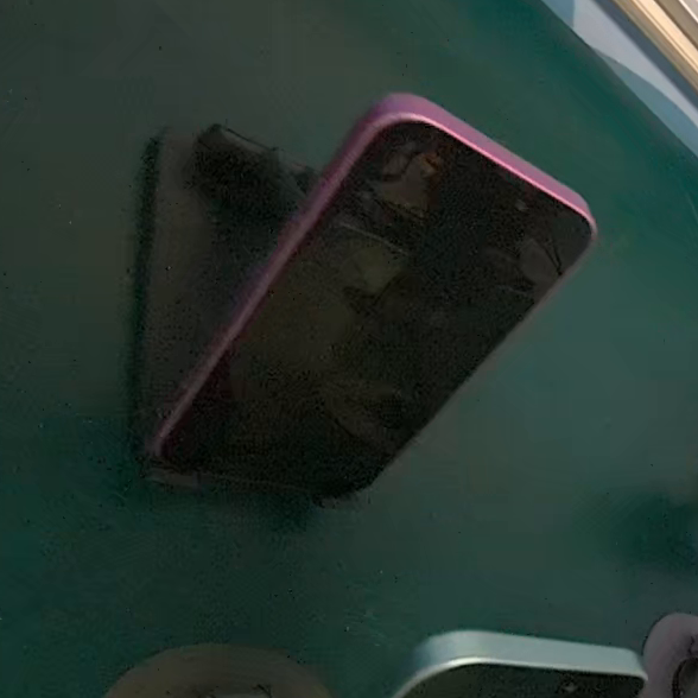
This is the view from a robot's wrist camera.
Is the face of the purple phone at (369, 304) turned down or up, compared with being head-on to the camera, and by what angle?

Down by 47°

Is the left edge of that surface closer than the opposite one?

Yes

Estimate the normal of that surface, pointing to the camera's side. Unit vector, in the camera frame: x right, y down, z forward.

[0.09, 0.76, -0.65]

